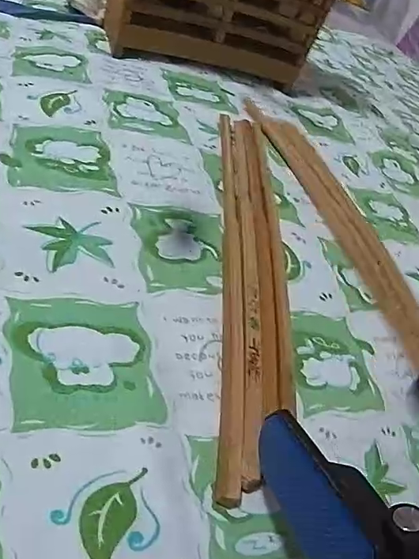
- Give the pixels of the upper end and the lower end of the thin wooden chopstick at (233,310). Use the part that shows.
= (223,115) and (224,506)
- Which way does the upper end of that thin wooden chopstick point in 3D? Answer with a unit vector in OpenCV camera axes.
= [0.02, -0.71, 0.70]
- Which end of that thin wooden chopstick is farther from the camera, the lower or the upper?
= Upper.
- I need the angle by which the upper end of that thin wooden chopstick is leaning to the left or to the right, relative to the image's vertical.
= 0°.
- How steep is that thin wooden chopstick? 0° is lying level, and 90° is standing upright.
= 1°.
